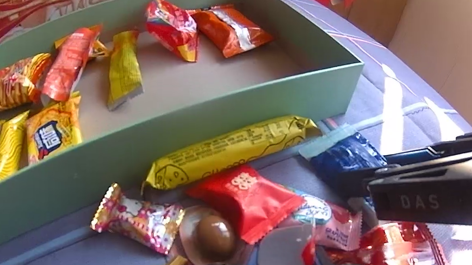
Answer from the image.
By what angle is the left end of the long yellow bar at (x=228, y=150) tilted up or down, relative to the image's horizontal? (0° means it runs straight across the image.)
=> 20 deg down
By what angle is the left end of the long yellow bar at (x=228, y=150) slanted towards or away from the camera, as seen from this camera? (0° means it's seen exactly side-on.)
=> 17 deg towards
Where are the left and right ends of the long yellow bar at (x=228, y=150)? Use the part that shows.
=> (x=142, y=183) and (x=315, y=121)
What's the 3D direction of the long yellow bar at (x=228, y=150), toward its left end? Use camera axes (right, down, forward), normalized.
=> (-0.90, 0.30, -0.31)
